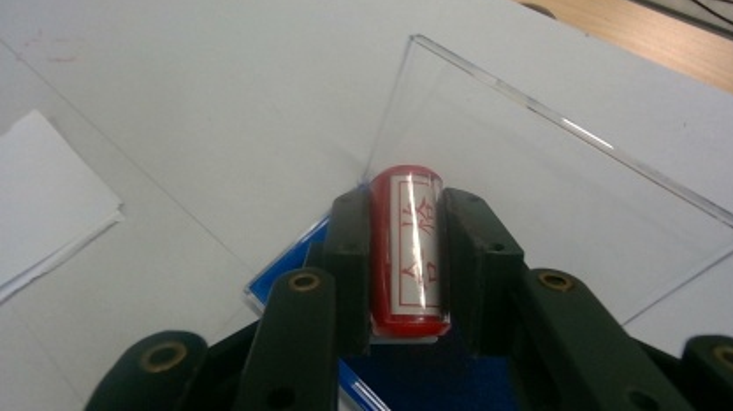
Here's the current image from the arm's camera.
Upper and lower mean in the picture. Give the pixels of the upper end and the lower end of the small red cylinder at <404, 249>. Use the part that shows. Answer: <402, 165> and <405, 337>
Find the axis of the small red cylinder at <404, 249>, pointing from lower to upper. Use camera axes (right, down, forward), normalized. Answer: (0.02, -0.92, 0.38)
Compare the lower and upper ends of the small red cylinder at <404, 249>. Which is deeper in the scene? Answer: Upper.
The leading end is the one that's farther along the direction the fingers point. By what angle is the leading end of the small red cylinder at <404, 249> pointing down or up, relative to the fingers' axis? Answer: 49 degrees up.
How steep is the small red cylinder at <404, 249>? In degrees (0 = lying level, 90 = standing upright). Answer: 6 degrees.
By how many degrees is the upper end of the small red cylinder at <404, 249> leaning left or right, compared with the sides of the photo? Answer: 1 degree left.
